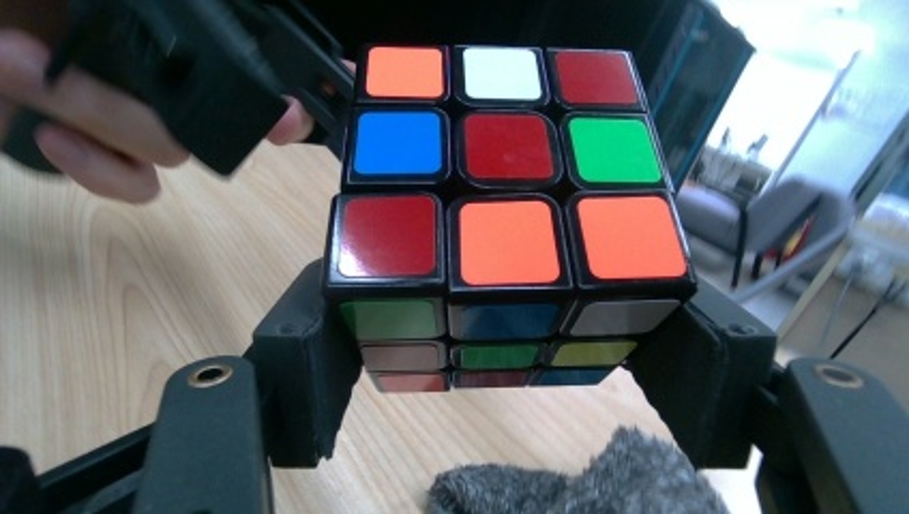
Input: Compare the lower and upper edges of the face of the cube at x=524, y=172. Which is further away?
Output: upper
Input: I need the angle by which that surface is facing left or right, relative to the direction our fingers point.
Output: 1° right
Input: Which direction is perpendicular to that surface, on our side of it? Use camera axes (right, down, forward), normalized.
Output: x=0.03, y=-0.45, z=-0.89
